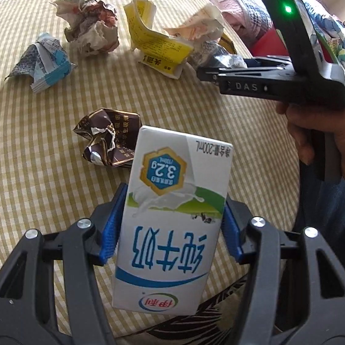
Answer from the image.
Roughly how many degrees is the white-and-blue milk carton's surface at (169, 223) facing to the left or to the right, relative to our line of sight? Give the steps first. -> Normal (right, down, forward): (0.13, -0.06, -0.99)
Result: Right by 7°
